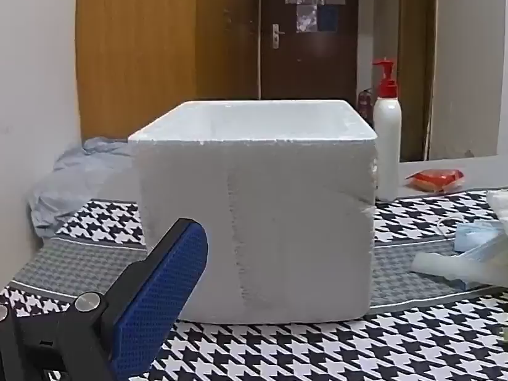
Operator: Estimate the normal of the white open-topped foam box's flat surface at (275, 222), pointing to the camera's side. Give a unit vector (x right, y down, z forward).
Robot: [-0.07, 0.38, -0.92]
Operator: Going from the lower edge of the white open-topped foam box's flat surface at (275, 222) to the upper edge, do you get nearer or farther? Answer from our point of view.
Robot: Nearer
